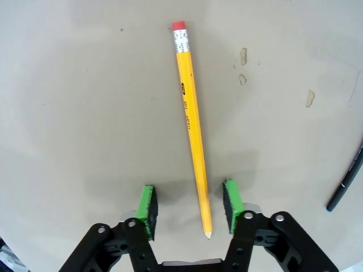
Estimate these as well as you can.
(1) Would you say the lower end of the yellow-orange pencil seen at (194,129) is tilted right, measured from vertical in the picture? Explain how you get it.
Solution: Ends: lower (208,238); upper (177,21)
Result: Yes.
